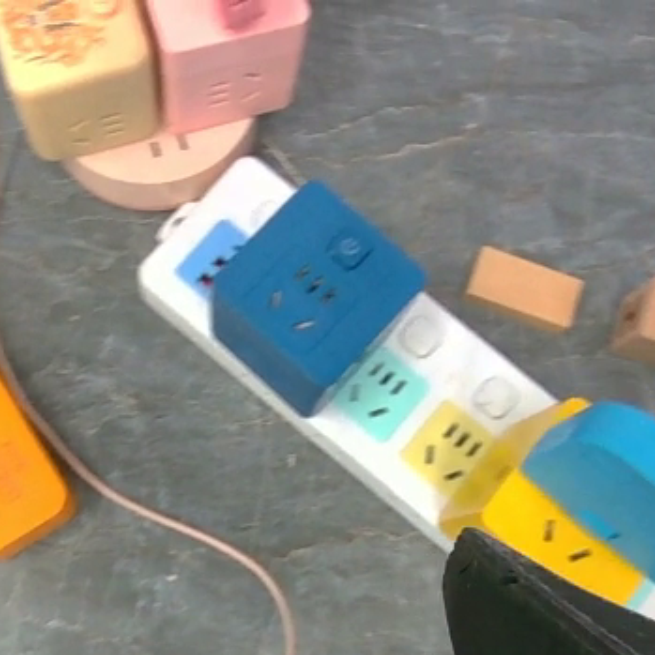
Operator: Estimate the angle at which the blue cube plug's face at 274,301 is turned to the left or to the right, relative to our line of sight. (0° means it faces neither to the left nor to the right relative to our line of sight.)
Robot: 4° to the right.
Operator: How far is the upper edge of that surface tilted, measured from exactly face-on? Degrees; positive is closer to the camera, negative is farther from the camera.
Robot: -20
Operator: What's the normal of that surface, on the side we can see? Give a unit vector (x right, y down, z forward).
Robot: (0.13, -0.30, -0.94)
